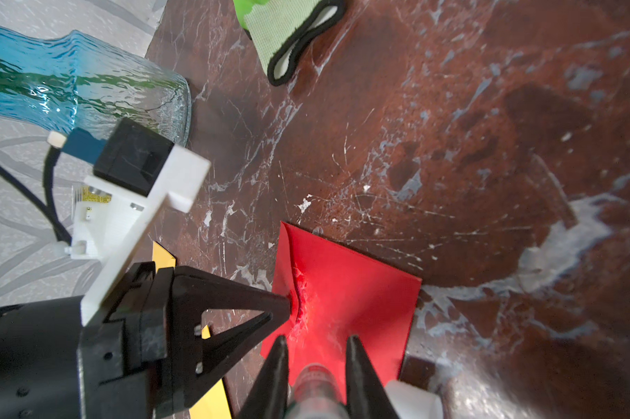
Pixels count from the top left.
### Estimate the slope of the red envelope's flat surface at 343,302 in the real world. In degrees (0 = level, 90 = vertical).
1 deg

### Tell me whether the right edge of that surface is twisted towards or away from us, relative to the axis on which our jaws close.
towards us

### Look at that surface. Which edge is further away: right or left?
the left edge

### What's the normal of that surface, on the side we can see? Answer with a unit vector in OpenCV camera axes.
x=-0.64, y=-0.03, z=-0.76

